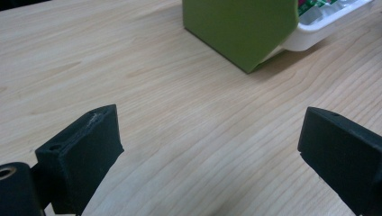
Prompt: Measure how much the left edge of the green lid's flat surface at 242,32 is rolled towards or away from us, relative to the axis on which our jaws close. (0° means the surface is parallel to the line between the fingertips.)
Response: 54 degrees away from us

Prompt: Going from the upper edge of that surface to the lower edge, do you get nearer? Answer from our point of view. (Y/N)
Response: N

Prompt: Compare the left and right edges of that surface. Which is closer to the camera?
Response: the right edge

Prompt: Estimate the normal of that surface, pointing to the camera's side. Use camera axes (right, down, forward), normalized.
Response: (-0.81, 0.46, -0.37)

